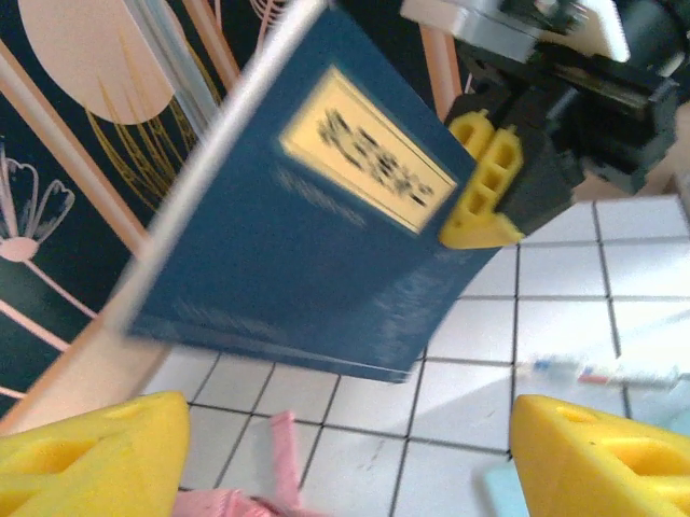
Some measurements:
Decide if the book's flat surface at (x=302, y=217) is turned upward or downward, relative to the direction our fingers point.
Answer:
Down
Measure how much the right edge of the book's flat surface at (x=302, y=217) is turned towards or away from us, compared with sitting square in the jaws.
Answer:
Away by 33°
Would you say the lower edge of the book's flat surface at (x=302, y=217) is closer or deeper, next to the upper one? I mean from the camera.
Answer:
Deeper
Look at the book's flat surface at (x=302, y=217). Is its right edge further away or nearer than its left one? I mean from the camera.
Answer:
Further away
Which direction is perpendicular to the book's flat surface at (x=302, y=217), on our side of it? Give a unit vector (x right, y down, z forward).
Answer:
(0.55, 0.50, -0.67)
